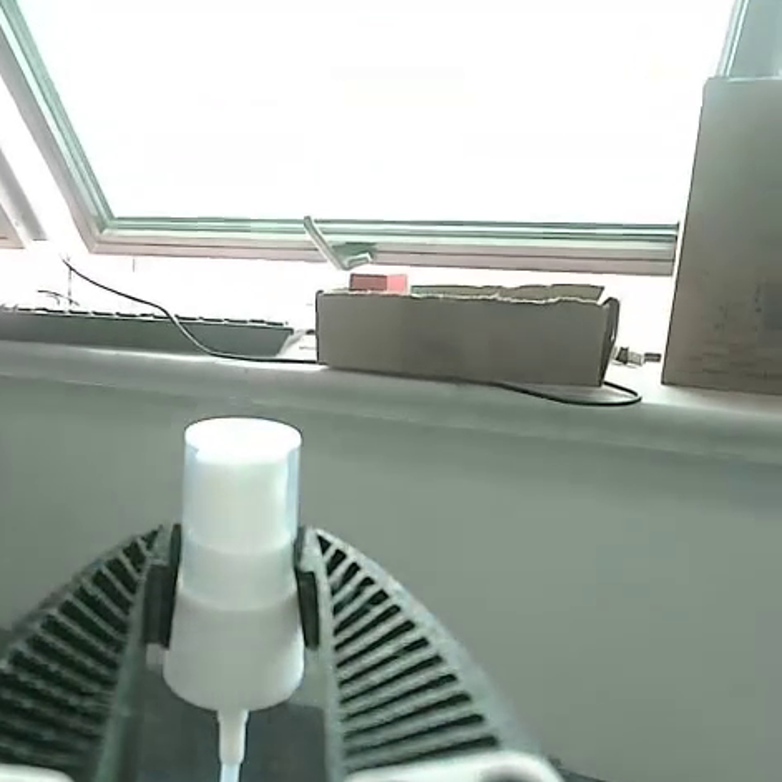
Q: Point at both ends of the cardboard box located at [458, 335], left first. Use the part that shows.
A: [316, 332] and [616, 339]
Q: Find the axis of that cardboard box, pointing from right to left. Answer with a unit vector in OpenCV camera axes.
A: (-0.96, -0.06, 0.28)
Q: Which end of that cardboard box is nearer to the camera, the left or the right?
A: The right end.
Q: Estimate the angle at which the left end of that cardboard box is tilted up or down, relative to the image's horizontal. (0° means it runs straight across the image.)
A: 1 degree up.
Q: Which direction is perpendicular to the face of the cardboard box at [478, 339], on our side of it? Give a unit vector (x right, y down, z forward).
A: (-0.34, 0.33, -0.88)
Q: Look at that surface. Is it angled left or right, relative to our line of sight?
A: Left.
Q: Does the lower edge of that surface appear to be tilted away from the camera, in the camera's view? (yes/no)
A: Yes.
